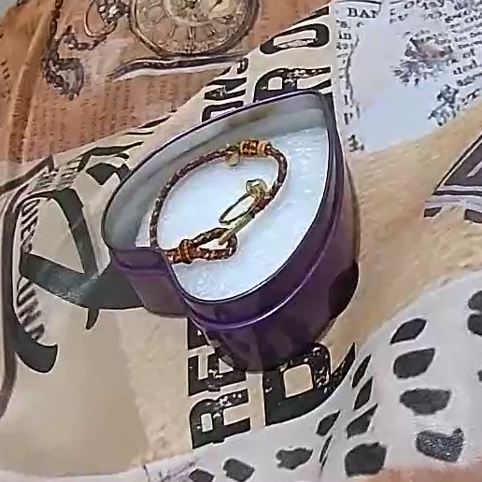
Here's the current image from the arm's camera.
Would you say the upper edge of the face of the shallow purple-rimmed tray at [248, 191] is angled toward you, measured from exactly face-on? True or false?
False.
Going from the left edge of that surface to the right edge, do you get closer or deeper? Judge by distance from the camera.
Closer.
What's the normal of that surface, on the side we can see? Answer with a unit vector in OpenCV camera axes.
x=-0.40, y=-0.66, z=-0.63
